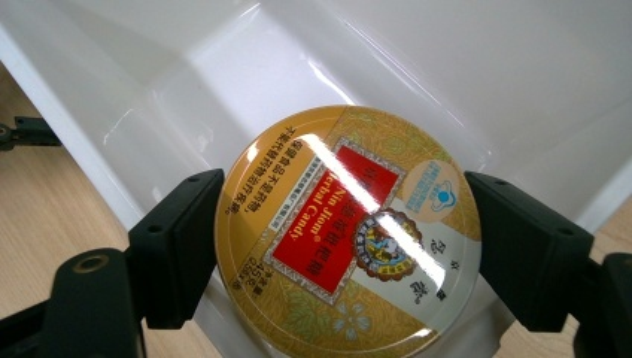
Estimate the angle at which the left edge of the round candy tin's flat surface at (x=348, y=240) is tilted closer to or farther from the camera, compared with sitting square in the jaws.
farther by 2 deg

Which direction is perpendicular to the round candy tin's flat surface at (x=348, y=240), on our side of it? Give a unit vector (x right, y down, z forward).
(-0.03, -0.25, -0.97)

